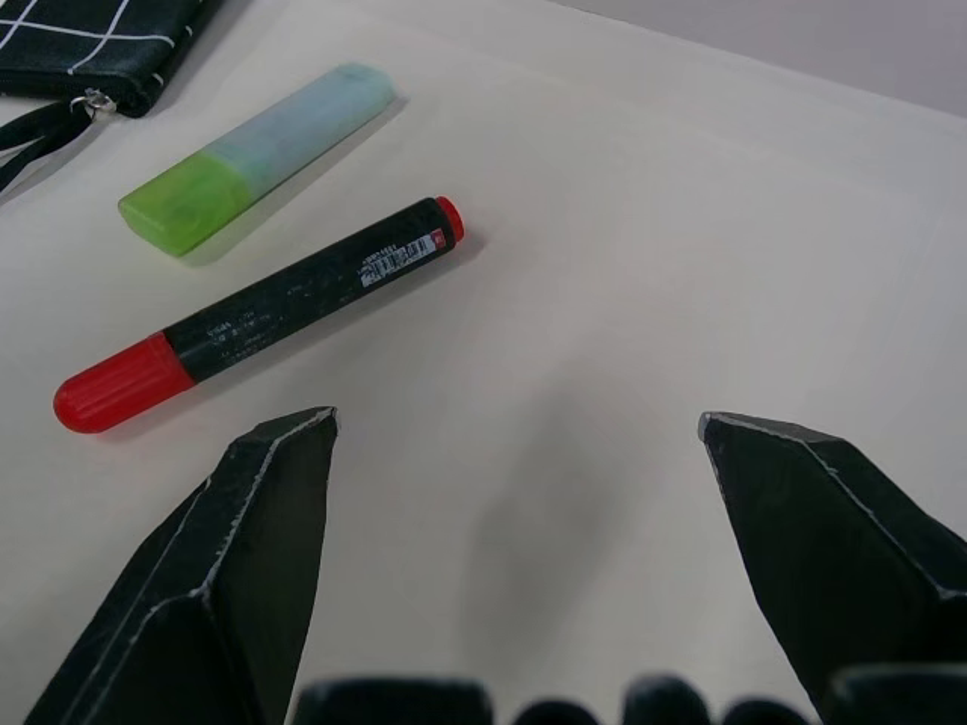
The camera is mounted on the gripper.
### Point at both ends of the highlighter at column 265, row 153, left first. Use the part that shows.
column 140, row 238 and column 385, row 72

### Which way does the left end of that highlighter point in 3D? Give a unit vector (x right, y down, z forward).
(-0.54, 0.67, -0.51)

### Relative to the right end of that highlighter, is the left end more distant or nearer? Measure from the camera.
nearer

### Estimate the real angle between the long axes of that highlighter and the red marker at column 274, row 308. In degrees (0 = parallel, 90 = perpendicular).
21°

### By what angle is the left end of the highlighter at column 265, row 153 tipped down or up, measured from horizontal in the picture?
34° down

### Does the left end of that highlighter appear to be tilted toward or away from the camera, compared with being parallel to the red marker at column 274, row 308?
toward the camera

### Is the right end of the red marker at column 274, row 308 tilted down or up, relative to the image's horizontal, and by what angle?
28° up

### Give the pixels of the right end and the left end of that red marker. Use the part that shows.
column 458, row 212 and column 59, row 421

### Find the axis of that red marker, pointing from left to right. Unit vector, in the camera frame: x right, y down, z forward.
(0.81, -0.50, 0.31)

